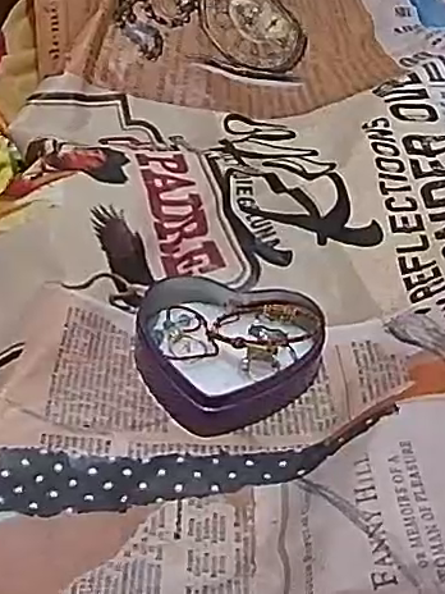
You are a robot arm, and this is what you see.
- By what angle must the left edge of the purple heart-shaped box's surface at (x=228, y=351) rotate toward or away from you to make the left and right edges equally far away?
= turn it away from me by 3 deg
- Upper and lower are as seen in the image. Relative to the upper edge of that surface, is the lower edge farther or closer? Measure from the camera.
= closer
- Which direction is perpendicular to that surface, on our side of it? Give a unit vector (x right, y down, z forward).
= [0.03, -0.83, -0.56]
